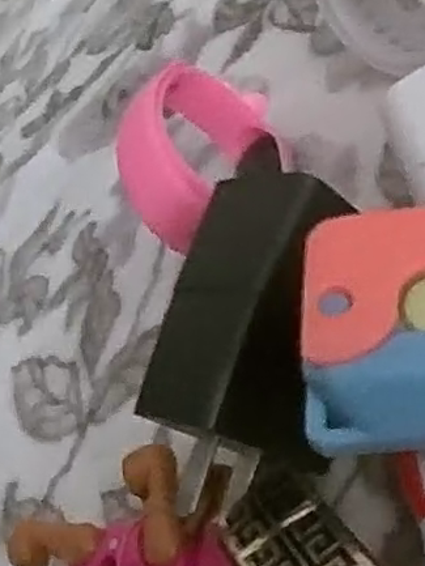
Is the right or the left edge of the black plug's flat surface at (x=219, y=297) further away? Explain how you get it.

Normal (right, down, forward): [-0.71, -0.38, -0.60]
Result: the left edge

